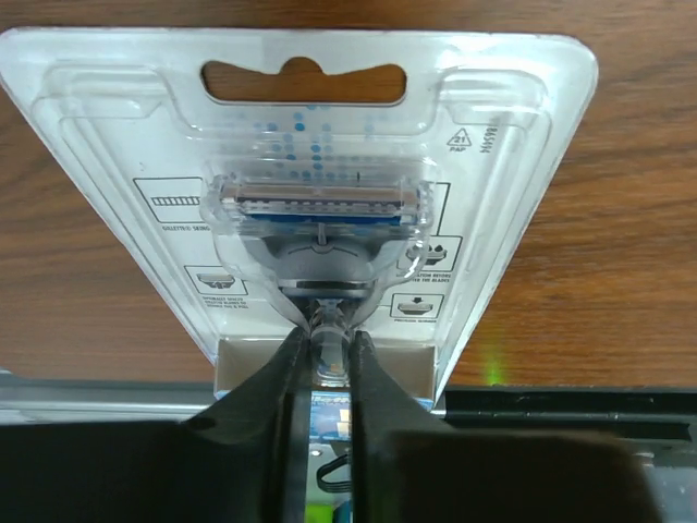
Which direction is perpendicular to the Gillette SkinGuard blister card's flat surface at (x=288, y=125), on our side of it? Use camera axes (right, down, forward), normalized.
x=-0.05, y=0.80, z=-0.60
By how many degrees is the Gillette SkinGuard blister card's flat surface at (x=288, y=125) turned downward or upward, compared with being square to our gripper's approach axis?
Downward by 5°.
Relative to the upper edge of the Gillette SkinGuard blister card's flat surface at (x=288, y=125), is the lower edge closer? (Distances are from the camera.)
No.
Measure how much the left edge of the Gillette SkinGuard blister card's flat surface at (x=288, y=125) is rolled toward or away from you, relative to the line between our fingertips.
Away from me by 3°.
